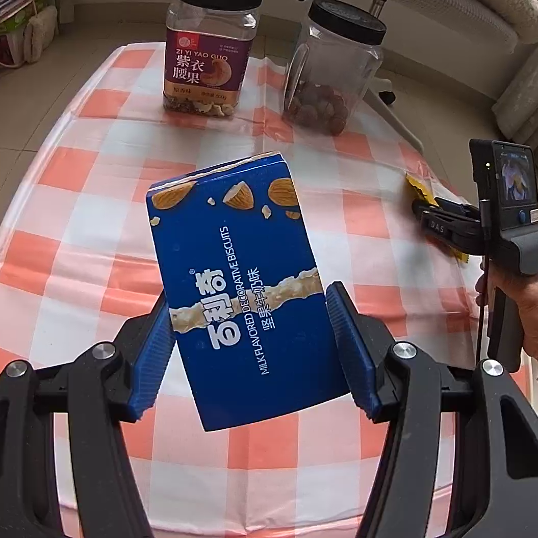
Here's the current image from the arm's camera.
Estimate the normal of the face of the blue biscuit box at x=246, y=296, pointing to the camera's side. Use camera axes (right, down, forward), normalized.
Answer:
x=0.06, y=-0.01, z=-1.00
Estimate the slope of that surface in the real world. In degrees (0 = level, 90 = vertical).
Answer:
25 degrees
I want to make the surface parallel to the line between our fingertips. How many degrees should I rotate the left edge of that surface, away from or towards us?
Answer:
0 degrees
